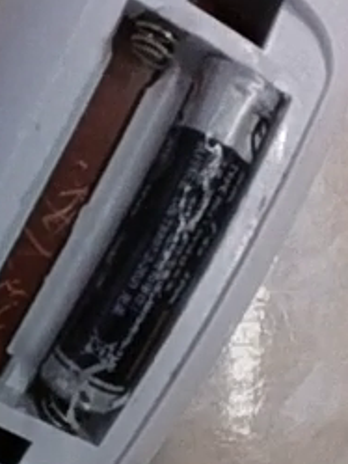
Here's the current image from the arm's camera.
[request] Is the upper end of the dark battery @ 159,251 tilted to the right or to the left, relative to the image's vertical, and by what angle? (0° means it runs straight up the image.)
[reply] 29° to the right
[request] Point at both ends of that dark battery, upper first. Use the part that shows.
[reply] 251,69 and 56,425
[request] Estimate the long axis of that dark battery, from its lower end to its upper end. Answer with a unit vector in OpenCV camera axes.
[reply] x=0.49, y=-0.87, z=0.01
